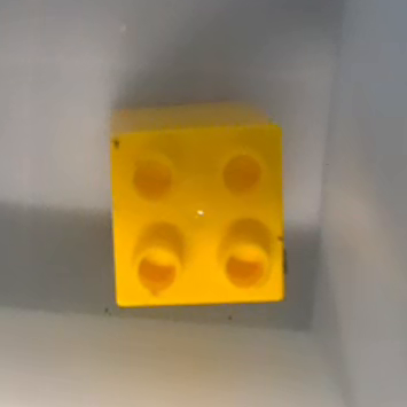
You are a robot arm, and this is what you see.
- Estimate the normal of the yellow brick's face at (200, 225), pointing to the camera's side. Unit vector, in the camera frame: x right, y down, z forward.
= x=0.10, y=0.16, z=-0.98
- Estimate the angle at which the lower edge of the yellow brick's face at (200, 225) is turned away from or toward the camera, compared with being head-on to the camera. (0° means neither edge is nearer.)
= 11 deg away
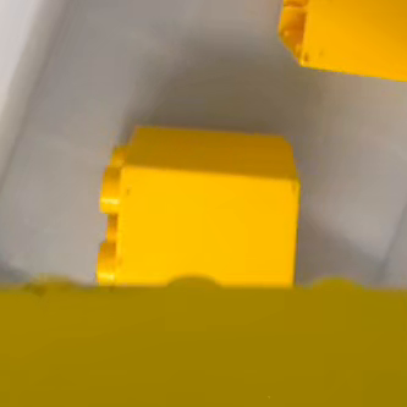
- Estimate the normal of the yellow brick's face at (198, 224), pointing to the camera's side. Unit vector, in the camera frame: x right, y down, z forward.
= x=0.07, y=0.33, z=-0.94
